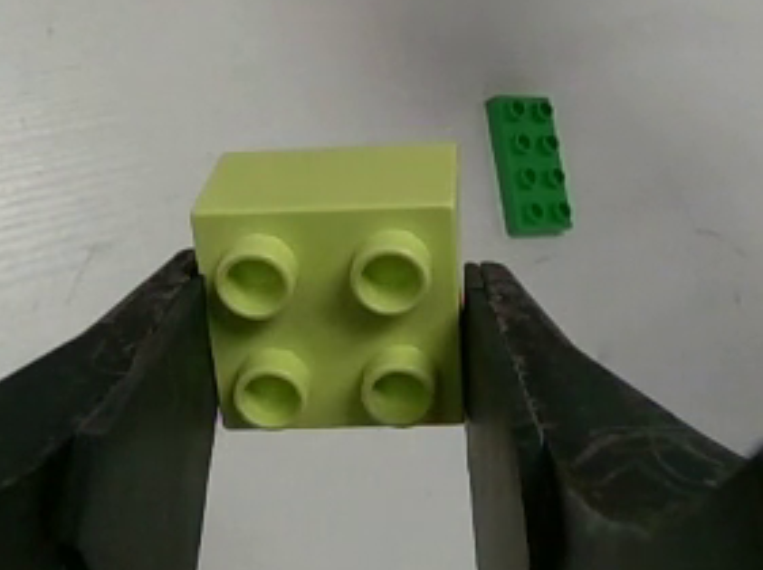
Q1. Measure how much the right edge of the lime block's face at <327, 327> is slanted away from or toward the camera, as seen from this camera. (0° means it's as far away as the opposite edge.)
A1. Toward by 6 degrees.

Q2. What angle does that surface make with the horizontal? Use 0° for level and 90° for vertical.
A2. 48 degrees.

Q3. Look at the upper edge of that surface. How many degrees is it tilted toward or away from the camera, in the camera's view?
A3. Toward by 28 degrees.

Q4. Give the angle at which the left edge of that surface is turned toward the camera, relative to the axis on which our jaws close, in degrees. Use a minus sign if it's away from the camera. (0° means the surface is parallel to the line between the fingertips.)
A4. -2

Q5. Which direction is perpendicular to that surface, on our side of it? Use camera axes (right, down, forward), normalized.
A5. (-0.04, 0.43, -0.90)

